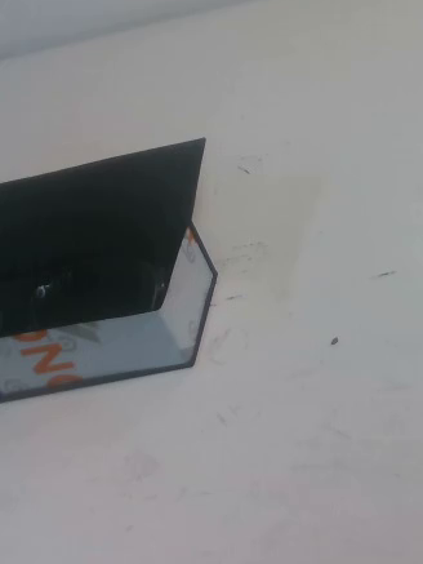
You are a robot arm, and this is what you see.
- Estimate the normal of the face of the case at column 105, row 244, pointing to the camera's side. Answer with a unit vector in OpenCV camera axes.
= (-0.36, -0.68, -0.64)
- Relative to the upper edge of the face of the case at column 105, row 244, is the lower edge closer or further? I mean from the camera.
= closer
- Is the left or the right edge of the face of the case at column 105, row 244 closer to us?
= right
